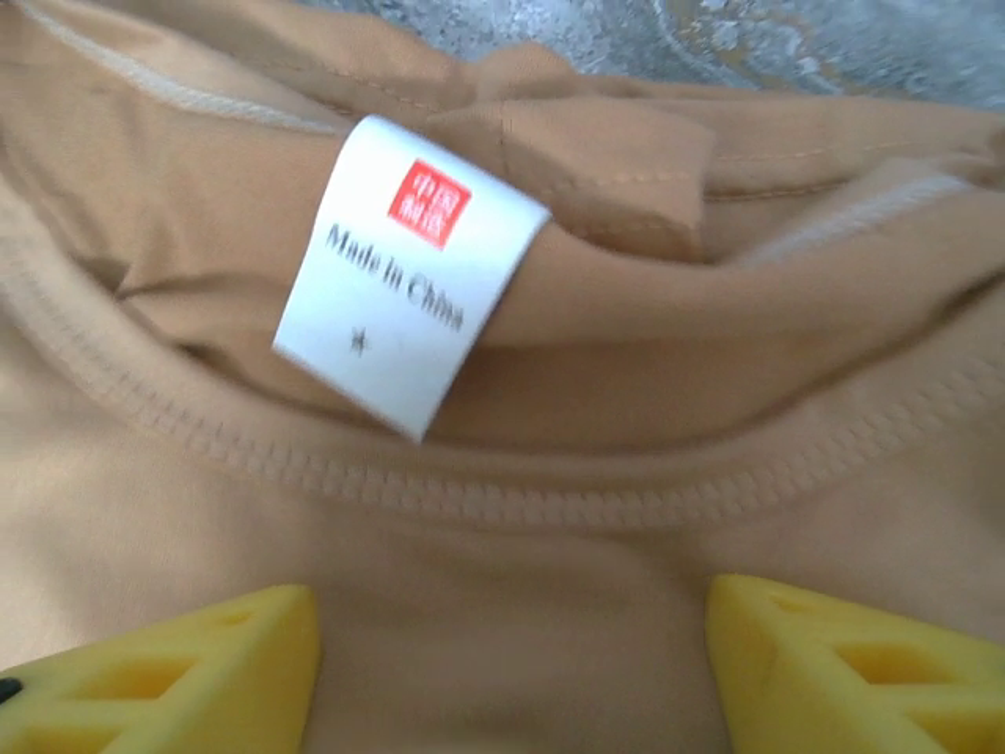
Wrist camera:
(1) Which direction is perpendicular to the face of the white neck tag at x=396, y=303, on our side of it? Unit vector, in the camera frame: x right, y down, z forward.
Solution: (-0.32, 0.32, -0.89)
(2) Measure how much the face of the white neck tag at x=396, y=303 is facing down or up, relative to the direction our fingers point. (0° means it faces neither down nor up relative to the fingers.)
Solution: Up by 6 degrees
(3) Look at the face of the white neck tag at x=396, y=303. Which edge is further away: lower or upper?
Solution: Lower
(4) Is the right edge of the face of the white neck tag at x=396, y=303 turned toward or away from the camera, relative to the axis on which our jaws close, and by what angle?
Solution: Toward by 18 degrees
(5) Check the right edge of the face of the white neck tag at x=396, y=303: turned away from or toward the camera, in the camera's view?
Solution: Toward
